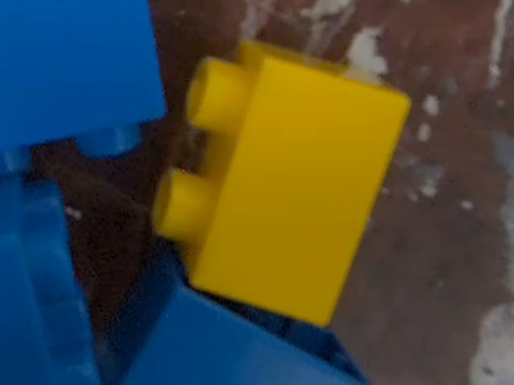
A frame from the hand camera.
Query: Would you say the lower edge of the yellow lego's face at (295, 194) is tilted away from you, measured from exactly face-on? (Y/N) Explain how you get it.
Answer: Normal (right, down, forward): (0.22, 0.35, -0.91)
Result: Y
